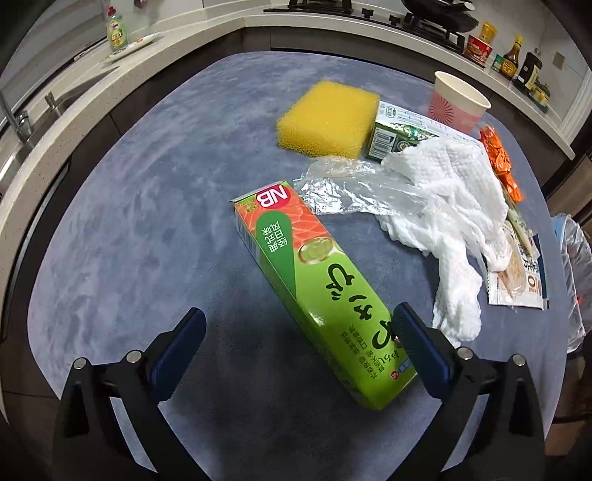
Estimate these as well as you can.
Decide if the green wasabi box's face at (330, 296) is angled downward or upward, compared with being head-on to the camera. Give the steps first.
Normal (right, down, forward): x=0.02, y=-0.47, z=-0.88
Result: up

